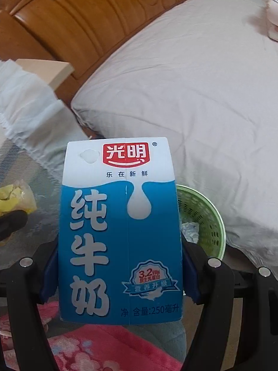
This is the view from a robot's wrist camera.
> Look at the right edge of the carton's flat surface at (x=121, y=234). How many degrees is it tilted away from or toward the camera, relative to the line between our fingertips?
3° toward
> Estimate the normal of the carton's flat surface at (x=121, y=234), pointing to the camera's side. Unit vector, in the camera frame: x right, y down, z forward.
x=0.05, y=-0.37, z=-0.93
